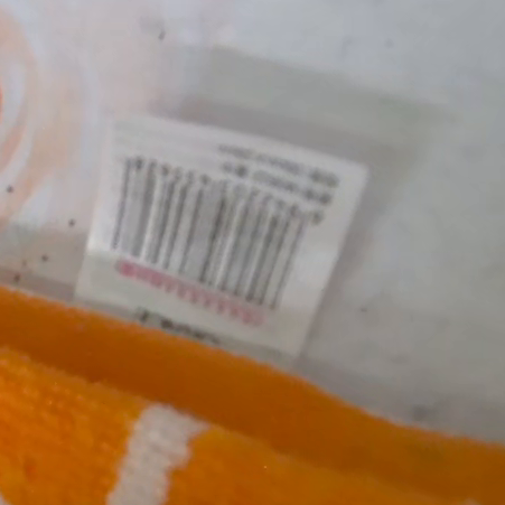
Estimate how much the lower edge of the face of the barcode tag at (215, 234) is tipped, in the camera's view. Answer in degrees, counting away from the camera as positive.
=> -7
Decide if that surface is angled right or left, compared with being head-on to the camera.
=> left
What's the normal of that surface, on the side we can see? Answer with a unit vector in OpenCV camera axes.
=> [-0.14, -0.09, -0.99]
